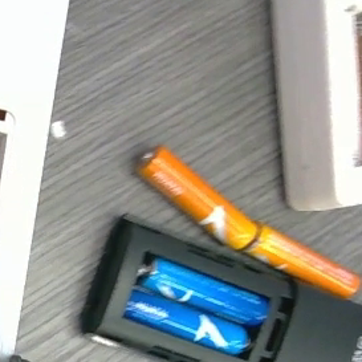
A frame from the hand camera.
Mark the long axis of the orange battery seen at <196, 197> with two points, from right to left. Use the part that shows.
<252, 243> and <143, 154>
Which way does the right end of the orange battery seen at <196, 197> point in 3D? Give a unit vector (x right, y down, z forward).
x=0.69, y=0.61, z=0.39
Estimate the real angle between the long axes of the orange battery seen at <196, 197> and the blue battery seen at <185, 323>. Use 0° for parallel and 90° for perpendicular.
15 deg
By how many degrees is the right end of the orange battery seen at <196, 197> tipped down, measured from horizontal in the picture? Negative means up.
39
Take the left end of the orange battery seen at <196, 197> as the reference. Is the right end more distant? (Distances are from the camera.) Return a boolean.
true
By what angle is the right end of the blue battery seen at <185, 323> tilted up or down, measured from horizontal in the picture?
19 deg down
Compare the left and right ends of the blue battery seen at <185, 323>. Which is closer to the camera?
left
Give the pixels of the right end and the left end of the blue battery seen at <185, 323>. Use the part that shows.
<248, 345> and <127, 302>
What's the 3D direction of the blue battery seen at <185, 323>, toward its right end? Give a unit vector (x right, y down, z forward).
x=0.80, y=0.38, z=0.46
